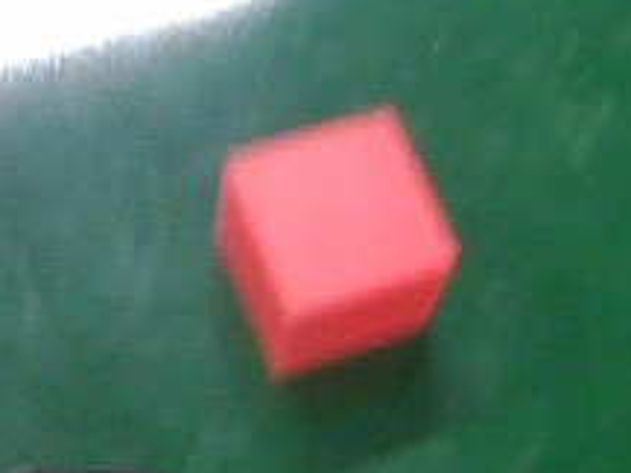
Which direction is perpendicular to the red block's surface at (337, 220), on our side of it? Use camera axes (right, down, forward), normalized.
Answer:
x=0.08, y=-0.37, z=-0.93
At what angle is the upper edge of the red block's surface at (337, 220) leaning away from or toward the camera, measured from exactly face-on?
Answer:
22° away
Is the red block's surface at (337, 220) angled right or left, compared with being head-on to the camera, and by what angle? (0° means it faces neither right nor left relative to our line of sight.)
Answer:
6° right
